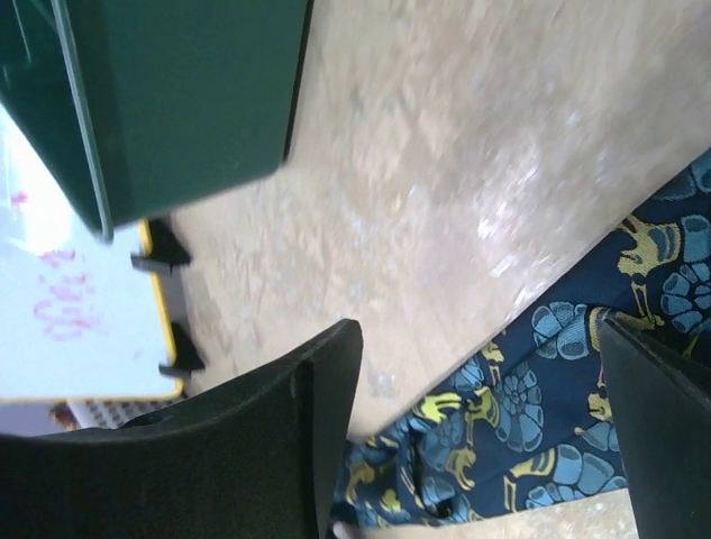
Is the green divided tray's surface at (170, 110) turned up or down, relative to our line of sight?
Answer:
Down.
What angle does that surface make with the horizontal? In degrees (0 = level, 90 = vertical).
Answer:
84°.
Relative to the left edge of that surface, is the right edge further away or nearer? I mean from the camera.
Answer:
Further away.
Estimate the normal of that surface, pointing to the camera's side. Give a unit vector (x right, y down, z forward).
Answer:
(0.67, 0.66, -0.34)
